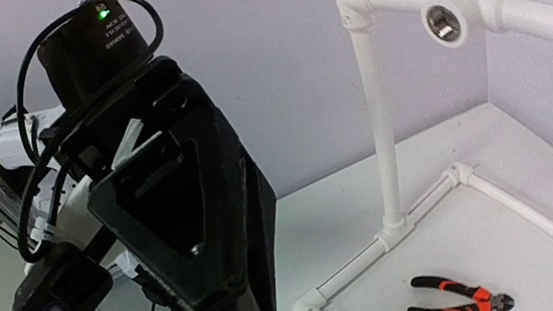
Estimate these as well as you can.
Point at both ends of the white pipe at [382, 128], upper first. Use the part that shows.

[361, 29] and [394, 229]

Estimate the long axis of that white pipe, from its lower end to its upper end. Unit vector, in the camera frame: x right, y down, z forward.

[-0.31, -0.76, -0.57]

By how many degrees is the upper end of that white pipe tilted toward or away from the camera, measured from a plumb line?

1 deg toward

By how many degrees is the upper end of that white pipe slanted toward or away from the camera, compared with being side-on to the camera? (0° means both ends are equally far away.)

38 deg toward

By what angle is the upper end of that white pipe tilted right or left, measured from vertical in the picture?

9 deg left

